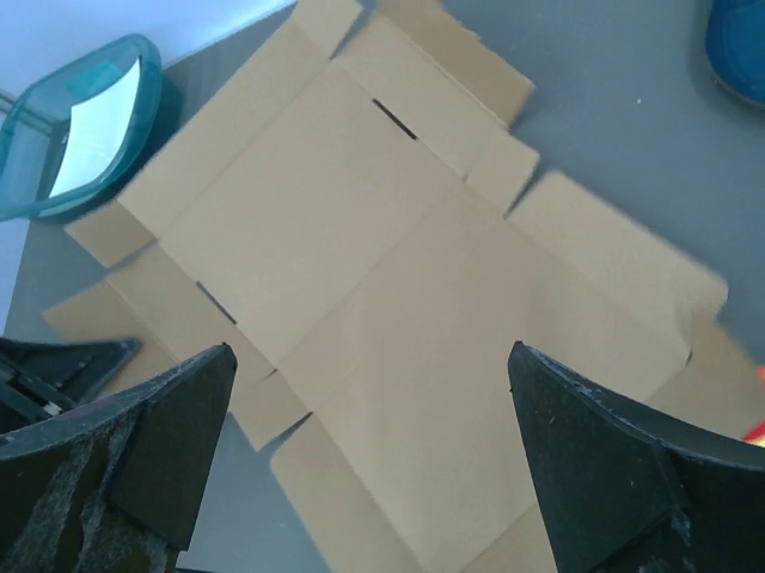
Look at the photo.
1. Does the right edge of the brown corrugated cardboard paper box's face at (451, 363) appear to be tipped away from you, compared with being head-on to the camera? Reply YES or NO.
NO
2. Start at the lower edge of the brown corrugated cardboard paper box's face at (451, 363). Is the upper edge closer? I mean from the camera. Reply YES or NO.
NO
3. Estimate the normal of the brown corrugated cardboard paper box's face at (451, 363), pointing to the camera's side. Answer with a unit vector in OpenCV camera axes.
(-0.44, -0.28, -0.85)
